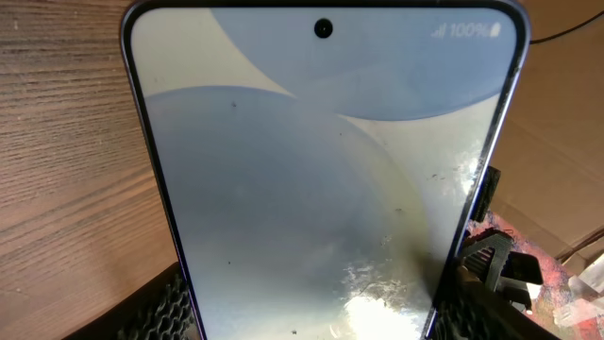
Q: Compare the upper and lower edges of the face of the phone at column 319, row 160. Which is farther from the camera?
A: Lower
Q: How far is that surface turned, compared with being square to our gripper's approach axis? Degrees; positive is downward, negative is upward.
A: 3
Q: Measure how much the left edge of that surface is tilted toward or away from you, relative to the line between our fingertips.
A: 2 degrees away
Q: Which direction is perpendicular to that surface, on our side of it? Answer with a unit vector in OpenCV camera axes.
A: [-0.04, 0.48, -0.87]
